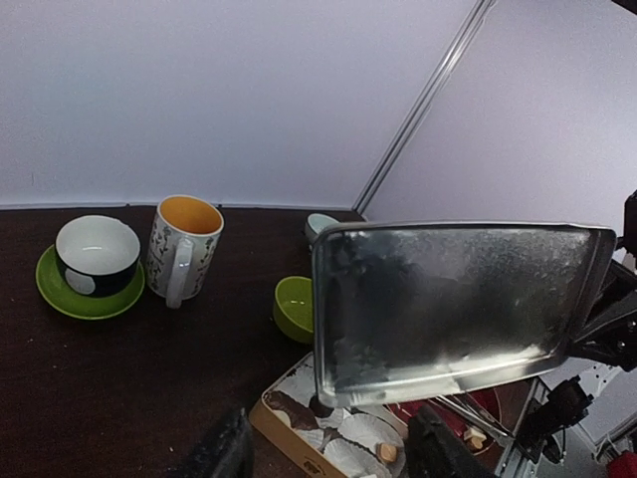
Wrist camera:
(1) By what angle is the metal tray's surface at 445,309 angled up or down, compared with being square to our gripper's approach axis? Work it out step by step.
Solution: Normal (right, down, forward): (0.06, 0.37, -0.93)
Fingers: (0.03, -0.38, 0.92)
Result: 1 degree up
